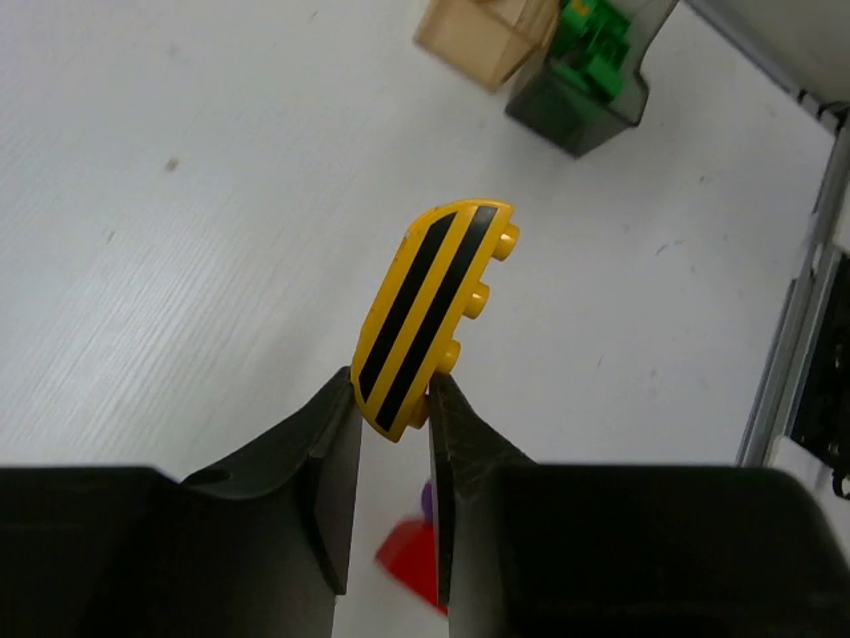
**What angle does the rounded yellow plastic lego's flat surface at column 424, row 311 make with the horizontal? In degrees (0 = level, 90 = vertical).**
26 degrees

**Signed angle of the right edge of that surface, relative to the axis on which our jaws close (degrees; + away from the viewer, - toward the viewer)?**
1

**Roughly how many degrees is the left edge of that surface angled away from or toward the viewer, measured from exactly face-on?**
1 degree toward the viewer

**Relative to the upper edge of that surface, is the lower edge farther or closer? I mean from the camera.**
farther

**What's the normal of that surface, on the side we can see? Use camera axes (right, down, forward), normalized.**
x=0.02, y=0.19, z=-0.98

